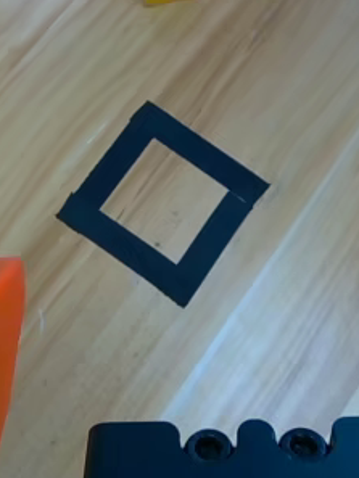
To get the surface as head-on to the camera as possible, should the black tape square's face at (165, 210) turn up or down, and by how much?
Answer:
Turn it down by 15 deg
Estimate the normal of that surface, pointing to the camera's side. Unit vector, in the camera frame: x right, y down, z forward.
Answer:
[0.05, -0.22, -0.97]
